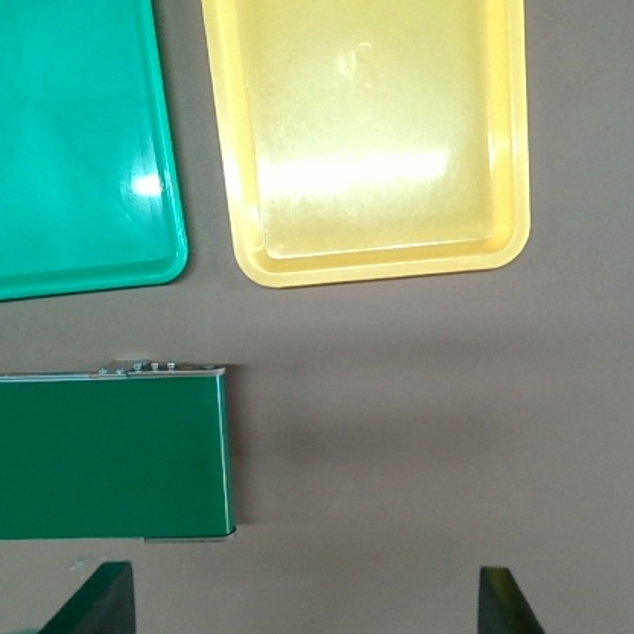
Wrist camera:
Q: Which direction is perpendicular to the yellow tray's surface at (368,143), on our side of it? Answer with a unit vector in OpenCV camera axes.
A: (-0.05, 0.13, -0.99)
